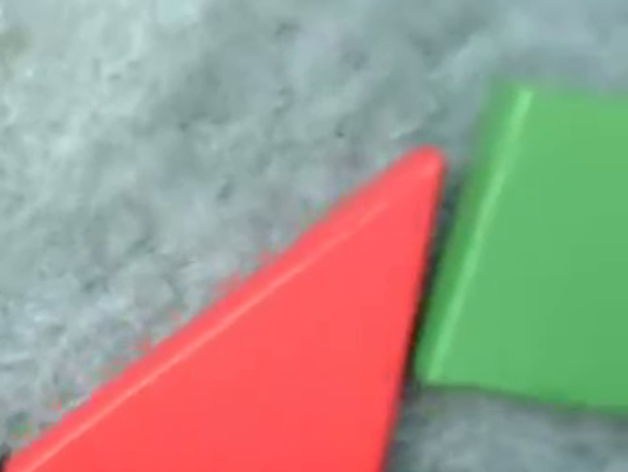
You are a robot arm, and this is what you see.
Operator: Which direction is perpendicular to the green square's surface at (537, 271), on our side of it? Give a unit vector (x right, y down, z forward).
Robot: (0.23, 0.17, -0.96)
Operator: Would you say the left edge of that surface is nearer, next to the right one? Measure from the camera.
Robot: Yes
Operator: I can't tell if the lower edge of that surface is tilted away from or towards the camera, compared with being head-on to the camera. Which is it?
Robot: Away
